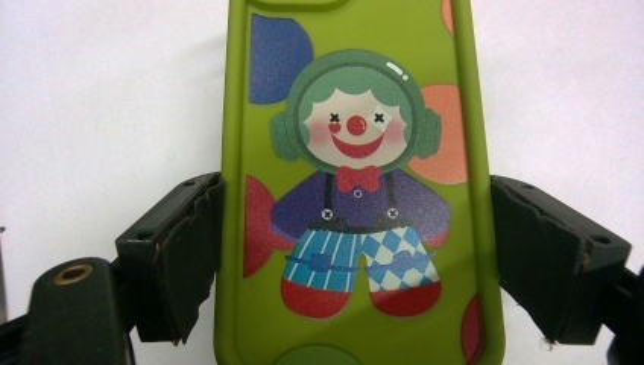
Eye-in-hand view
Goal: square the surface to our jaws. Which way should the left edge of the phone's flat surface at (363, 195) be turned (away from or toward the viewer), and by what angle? 0°
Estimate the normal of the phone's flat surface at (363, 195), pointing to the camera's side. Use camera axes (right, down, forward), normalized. x=0.00, y=-0.17, z=-0.99
